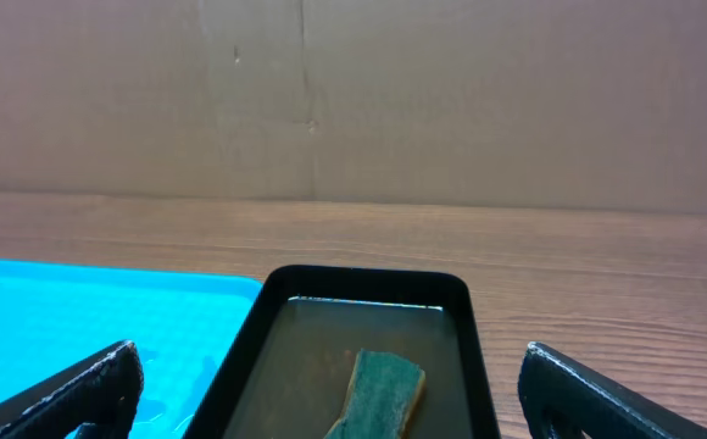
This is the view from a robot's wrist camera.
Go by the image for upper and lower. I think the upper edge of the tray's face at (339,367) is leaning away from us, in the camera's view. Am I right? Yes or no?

yes

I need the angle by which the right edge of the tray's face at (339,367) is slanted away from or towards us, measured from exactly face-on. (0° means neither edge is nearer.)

2 degrees towards us

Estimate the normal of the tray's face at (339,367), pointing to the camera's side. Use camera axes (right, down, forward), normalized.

x=-0.01, y=-0.89, z=-0.45

